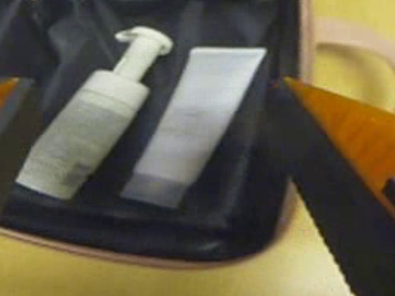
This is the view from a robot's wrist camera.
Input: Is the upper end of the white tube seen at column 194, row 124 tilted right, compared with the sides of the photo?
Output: Yes
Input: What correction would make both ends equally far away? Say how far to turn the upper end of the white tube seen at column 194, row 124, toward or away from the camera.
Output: Turn it toward the camera by 18°
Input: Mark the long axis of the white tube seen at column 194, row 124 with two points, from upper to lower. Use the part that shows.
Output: column 234, row 37 and column 149, row 208
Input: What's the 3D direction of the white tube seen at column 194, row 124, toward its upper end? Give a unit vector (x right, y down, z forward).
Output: x=0.36, y=-0.90, z=0.24
